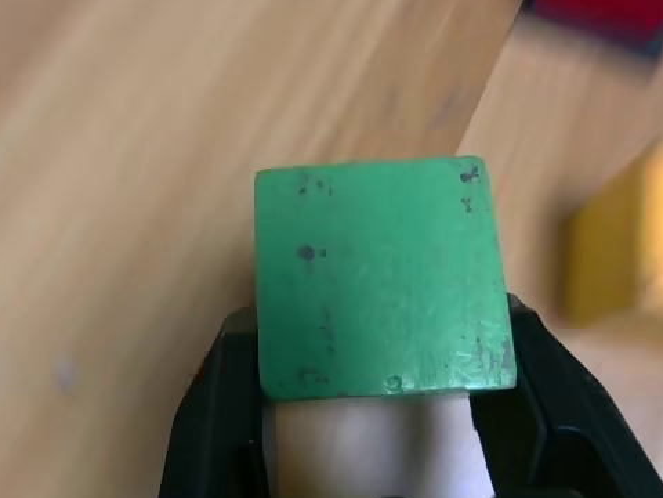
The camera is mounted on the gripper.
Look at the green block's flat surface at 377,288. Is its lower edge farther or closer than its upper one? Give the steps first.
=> Normal (right, down, forward): [0.01, -0.29, -0.96]
Result: Closer.
